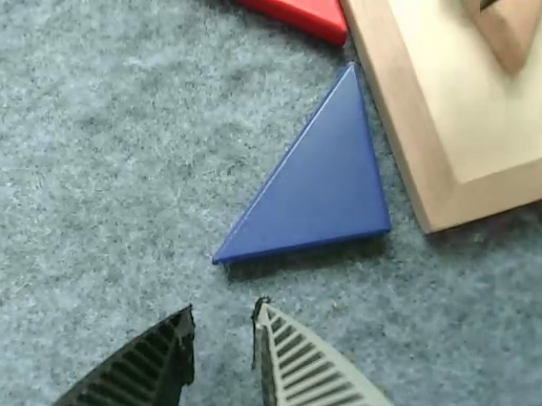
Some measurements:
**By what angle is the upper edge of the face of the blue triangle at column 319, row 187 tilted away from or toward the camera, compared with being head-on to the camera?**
Away by 13°.

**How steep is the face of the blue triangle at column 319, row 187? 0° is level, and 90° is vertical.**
1°.

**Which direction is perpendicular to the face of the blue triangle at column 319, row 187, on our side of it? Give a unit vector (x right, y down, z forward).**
[-0.03, -0.20, -0.98]

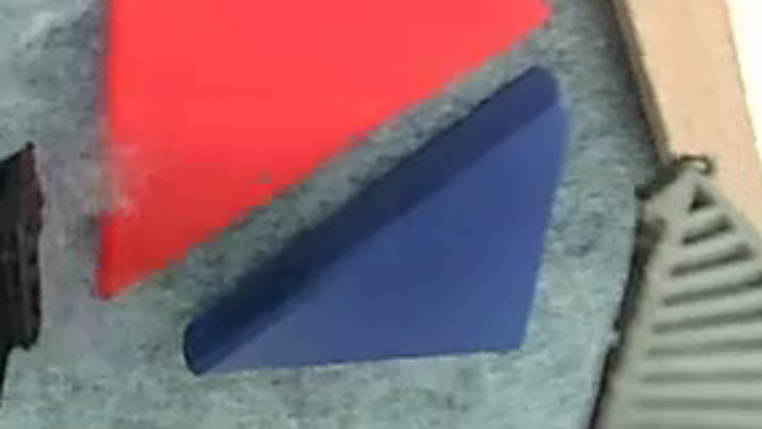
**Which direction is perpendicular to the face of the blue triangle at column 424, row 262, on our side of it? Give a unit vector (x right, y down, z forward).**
[0.19, 0.72, -0.67]

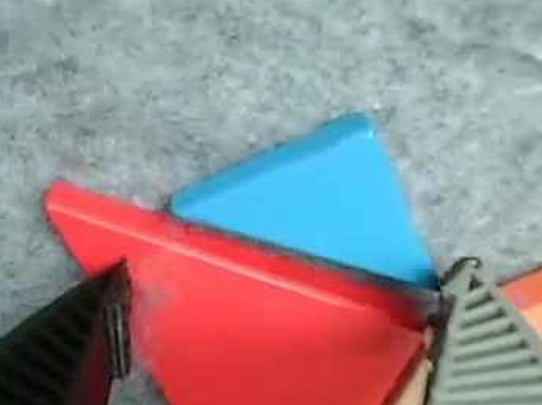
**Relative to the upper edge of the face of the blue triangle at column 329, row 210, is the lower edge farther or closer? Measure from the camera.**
Farther.

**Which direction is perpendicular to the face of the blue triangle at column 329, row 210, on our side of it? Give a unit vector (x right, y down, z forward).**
[0.12, 0.47, -0.88]

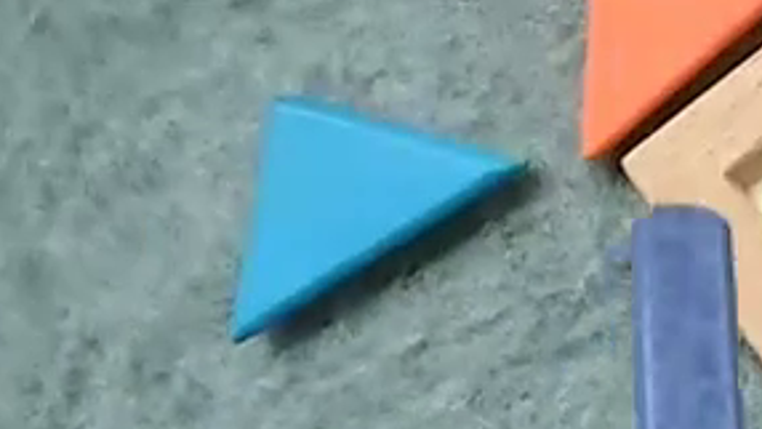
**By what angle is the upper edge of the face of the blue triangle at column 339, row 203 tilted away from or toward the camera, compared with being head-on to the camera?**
Toward by 4°.

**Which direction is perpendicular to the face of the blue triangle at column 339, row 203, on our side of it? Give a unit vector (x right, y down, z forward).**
[-0.37, 0.08, -0.92]

